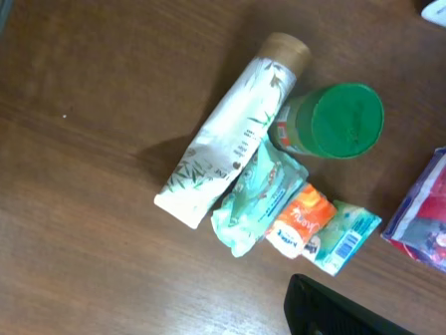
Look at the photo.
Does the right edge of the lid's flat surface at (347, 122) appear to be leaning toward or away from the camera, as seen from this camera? away
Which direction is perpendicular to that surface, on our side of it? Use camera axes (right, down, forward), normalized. (0.31, 0.11, -0.94)
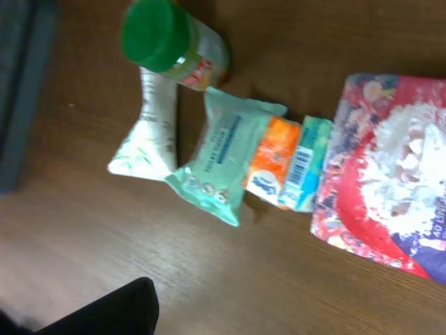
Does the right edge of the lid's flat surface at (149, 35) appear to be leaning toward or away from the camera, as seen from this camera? toward
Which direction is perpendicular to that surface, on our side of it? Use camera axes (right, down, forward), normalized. (-0.63, -0.11, -0.77)
